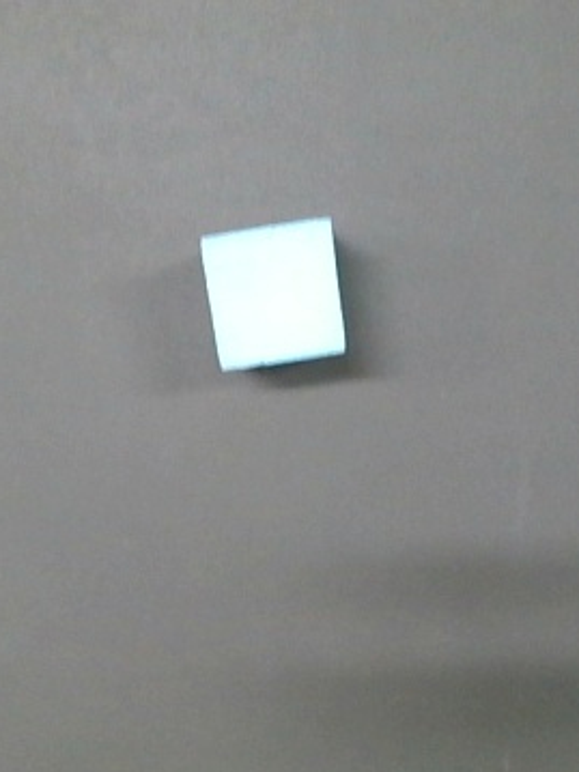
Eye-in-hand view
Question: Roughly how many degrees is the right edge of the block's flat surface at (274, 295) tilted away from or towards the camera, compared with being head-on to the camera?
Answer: 6 degrees towards the camera.

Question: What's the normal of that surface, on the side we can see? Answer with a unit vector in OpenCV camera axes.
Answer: (-0.09, 0.14, -0.99)

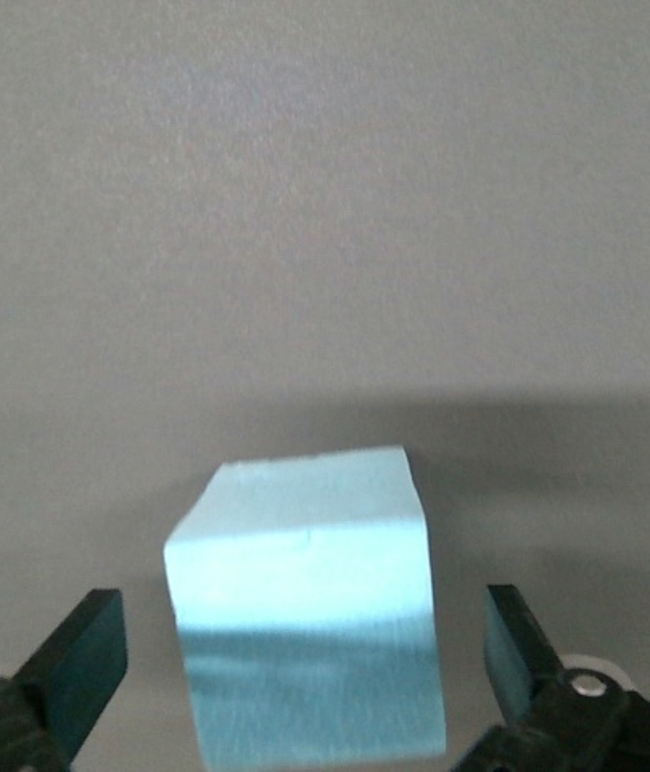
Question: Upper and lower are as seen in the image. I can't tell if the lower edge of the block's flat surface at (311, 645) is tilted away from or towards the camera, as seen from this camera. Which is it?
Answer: Away from the camera.

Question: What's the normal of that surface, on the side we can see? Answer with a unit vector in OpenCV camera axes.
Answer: (-0.08, 0.12, -0.99)

